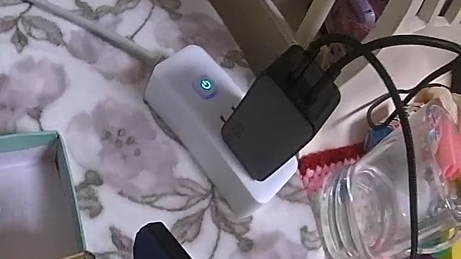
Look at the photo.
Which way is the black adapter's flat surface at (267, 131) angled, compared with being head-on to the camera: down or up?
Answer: Down.
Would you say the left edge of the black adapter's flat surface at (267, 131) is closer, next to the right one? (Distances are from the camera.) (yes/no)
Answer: No.
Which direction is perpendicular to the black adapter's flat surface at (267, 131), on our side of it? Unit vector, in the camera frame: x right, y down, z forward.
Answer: x=-0.62, y=0.51, z=-0.60
